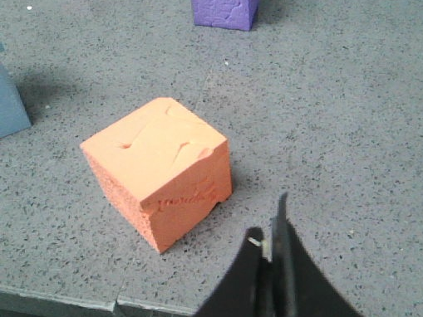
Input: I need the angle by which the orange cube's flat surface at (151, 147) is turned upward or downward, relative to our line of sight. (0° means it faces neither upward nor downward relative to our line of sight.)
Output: upward by 42 degrees
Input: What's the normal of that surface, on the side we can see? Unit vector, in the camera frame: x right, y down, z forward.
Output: [-0.08, -0.64, -0.77]
